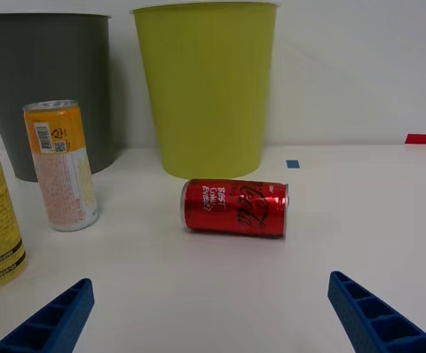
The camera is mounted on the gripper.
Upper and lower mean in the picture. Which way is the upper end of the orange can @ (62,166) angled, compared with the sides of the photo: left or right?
left
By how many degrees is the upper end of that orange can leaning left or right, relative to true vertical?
0 degrees
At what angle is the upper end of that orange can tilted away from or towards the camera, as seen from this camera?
towards the camera by 19 degrees
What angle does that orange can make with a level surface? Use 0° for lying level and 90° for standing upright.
89 degrees
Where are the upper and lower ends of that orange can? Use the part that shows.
(49,101) and (75,230)
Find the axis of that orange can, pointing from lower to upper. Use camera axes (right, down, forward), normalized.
[-0.02, -0.93, -0.37]
